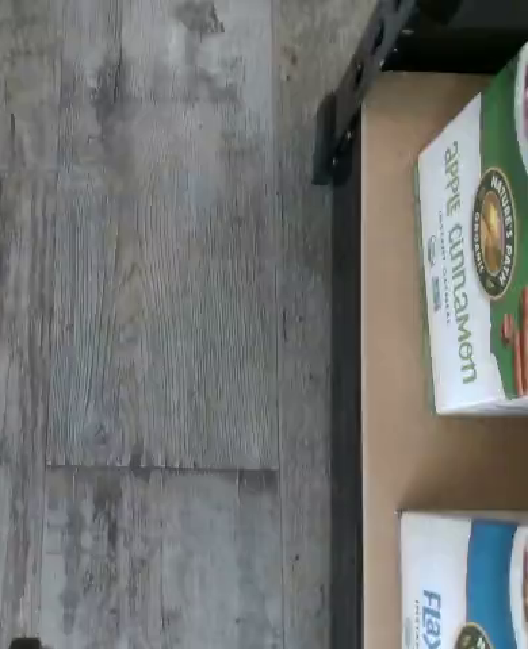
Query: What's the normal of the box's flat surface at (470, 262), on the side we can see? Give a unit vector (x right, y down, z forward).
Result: (-0.99, 0.01, -0.16)
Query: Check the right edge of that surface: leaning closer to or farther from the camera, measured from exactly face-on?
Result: Closer.
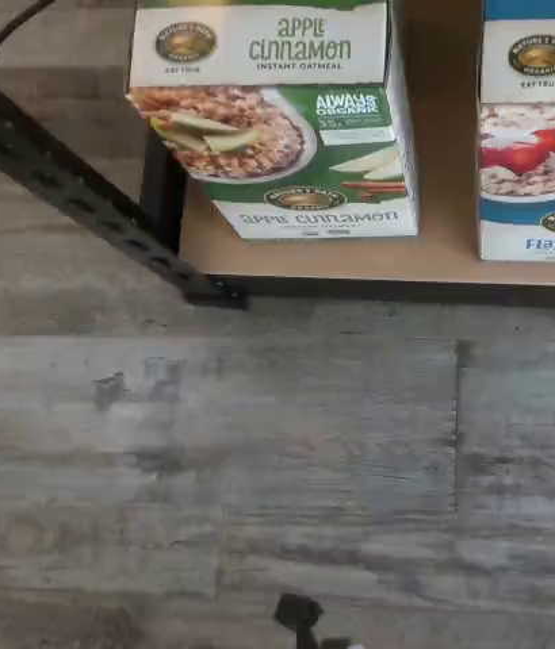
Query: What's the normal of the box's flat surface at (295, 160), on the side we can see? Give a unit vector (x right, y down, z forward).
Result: (-0.05, 0.97, -0.25)
